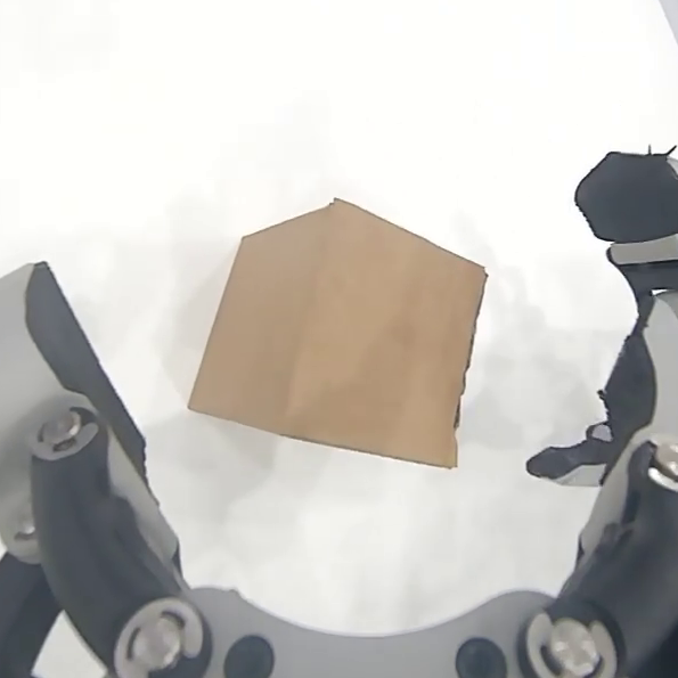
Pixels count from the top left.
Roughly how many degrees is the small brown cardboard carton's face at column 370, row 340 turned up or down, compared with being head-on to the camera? Down by 1 degree.
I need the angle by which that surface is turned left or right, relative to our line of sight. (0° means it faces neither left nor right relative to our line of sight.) Right by 35 degrees.
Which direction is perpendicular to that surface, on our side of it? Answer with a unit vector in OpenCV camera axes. x=0.52, y=0.01, z=-0.85
